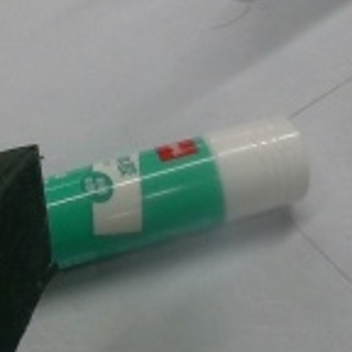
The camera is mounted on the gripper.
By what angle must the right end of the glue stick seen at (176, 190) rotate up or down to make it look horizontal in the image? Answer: Turn it 17° down
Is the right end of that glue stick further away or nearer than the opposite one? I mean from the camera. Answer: Further away
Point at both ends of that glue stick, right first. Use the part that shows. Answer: (306, 150) and (45, 231)
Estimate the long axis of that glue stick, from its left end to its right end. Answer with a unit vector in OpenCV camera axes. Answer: [0.93, -0.28, 0.22]
